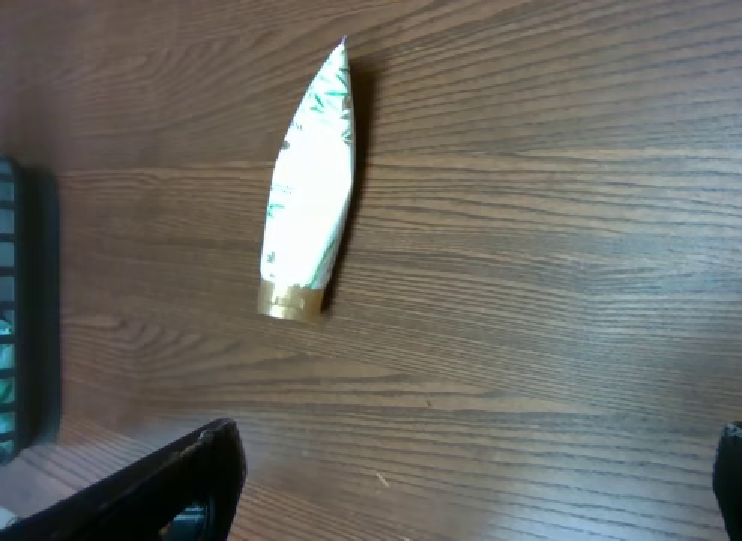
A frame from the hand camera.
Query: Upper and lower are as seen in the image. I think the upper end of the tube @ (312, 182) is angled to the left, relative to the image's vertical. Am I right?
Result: no
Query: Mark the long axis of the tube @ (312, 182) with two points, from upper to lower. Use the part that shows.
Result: (338, 37) and (289, 319)
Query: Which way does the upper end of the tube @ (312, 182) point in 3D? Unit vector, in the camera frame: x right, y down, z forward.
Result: [0.18, -0.98, -0.12]
